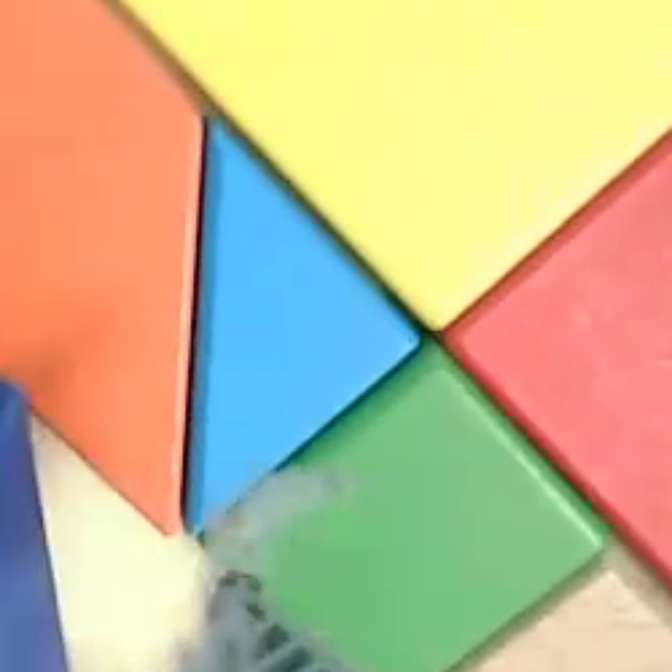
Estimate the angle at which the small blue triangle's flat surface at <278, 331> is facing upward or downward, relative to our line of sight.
17° down

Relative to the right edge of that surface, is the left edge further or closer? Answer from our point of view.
Closer

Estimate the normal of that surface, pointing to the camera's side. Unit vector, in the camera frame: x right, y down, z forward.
(0.18, 0.29, -0.94)

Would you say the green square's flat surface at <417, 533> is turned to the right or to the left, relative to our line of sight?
Right

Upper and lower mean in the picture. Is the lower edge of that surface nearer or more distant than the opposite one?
More distant

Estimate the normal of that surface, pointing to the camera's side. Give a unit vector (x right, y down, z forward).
(0.21, 0.32, -0.93)

